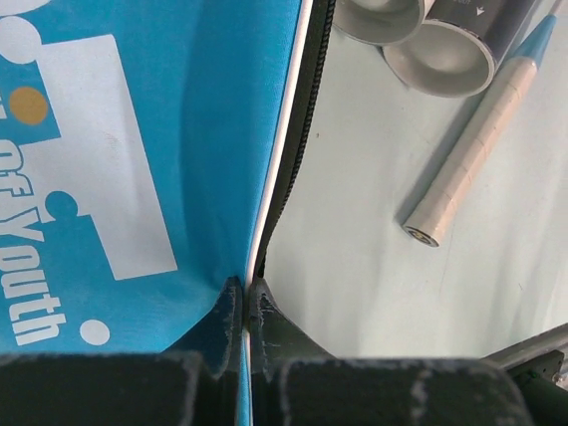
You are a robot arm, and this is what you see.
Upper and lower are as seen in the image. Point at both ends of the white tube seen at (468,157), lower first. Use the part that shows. (419,239) and (527,58)
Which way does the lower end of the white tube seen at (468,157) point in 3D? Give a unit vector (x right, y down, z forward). x=-0.53, y=0.83, z=-0.16
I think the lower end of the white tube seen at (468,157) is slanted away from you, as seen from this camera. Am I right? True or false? False.
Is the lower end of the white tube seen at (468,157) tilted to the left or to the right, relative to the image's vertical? To the left.
